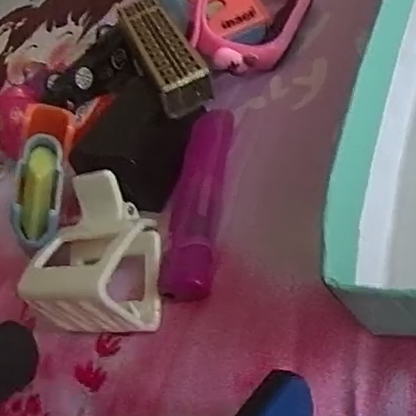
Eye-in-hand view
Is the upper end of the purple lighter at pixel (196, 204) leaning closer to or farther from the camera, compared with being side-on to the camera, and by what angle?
Farther from the camera by 37°
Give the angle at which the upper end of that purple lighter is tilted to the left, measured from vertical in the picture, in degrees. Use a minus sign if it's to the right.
-8
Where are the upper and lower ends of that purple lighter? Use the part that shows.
(213, 108) and (186, 301)
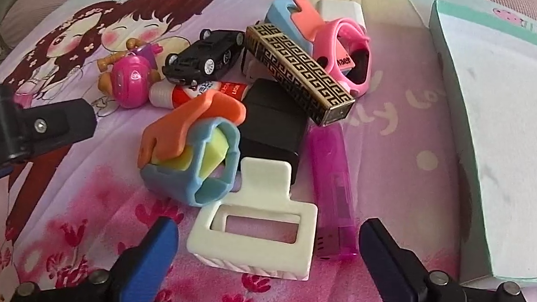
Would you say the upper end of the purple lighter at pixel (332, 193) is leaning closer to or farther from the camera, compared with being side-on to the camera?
Farther from the camera
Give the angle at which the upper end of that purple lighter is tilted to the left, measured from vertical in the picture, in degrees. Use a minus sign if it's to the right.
6
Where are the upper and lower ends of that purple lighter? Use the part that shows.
(323, 125) and (338, 260)
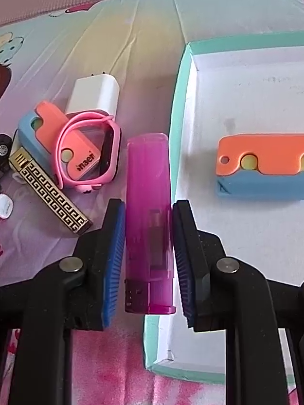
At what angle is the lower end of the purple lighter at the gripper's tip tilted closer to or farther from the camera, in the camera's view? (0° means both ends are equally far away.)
Closer to the camera by 14°
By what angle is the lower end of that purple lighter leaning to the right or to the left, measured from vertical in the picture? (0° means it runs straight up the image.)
To the right by 1°
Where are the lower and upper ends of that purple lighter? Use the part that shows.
(151, 314) and (147, 133)
